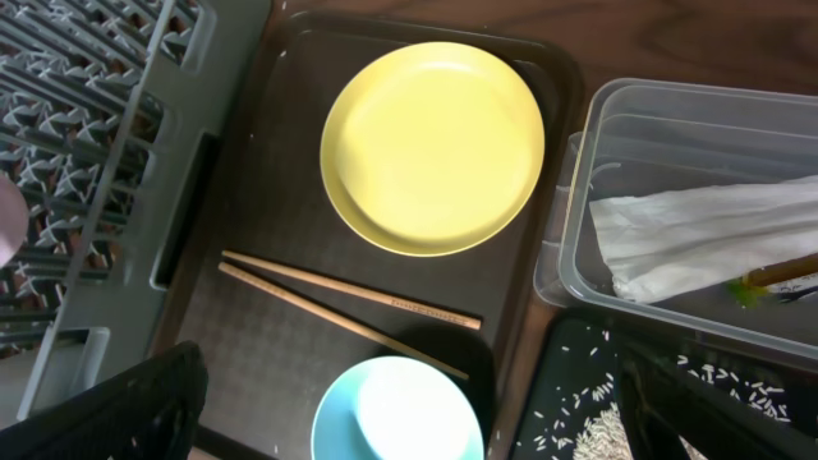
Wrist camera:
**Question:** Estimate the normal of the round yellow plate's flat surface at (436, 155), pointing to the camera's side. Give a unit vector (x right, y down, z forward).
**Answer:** [-0.20, -0.17, -0.96]

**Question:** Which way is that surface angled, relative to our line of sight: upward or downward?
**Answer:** upward

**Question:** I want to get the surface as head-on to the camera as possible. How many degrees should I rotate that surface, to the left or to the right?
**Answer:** turn it 9° to the right

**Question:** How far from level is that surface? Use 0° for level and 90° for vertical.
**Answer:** 1°

